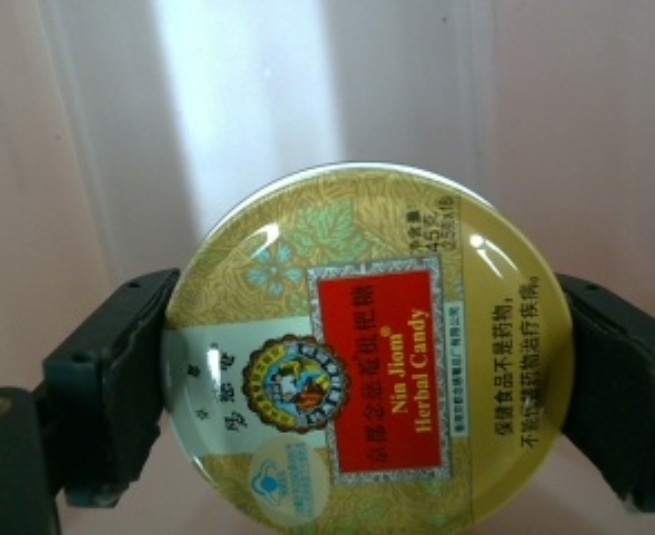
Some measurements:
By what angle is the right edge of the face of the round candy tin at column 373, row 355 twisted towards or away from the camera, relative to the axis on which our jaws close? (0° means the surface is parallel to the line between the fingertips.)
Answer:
towards by 1°
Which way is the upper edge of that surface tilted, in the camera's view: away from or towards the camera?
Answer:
towards
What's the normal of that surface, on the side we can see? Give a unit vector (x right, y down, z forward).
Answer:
x=0.01, y=0.22, z=-0.98
